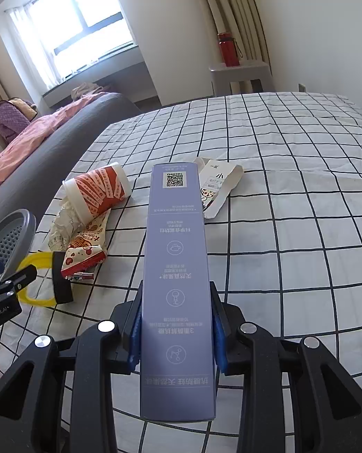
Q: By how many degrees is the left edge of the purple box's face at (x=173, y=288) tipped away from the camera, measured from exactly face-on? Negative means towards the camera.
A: 3
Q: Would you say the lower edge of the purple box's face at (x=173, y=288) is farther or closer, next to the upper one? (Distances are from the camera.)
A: closer
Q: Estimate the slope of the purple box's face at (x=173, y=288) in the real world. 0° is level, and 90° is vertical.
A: 17 degrees
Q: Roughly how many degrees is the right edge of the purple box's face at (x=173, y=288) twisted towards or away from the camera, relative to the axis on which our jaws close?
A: towards the camera by 2 degrees
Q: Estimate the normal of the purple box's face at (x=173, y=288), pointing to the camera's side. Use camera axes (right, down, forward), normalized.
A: x=-0.02, y=-0.55, z=-0.83
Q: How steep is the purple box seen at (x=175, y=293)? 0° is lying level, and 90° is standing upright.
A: 8 degrees
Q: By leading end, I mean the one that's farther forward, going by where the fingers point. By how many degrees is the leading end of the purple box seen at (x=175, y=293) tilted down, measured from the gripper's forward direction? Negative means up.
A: -44
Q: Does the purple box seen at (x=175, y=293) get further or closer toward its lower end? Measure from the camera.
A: closer
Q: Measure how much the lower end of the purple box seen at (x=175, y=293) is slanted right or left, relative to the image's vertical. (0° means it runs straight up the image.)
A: 0 degrees
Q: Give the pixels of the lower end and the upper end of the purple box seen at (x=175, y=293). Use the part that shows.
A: (x=175, y=422) and (x=175, y=162)
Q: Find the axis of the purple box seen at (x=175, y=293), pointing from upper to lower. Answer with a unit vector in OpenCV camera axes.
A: x=0.01, y=0.83, z=-0.55
